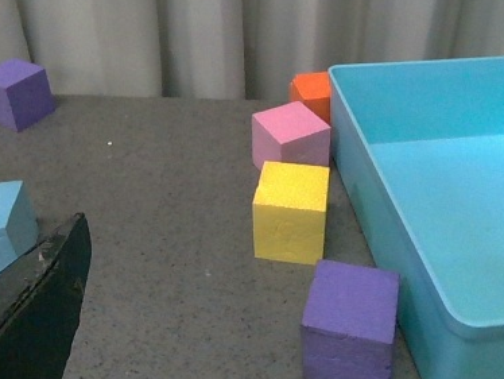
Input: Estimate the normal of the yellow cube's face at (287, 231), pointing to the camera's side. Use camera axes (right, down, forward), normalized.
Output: (-0.19, 0.66, -0.73)
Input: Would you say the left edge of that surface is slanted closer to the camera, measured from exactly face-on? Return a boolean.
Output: false
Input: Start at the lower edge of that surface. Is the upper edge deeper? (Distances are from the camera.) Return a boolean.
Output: false
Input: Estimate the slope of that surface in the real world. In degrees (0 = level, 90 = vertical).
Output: 88°
